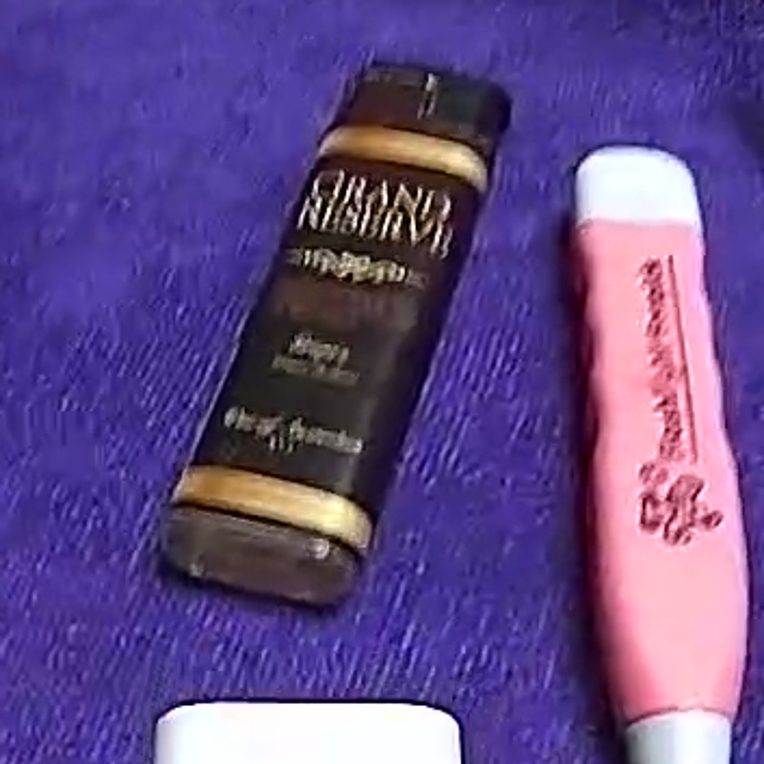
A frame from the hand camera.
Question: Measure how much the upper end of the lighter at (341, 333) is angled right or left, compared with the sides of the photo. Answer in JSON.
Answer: {"direction": "right", "degrees": 19}

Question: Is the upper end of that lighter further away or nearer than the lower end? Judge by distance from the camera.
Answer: Further away.

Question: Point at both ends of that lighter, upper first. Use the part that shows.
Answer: (438, 61) and (245, 606)

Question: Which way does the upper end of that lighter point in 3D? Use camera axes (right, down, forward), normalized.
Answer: [0.26, -0.79, 0.56]

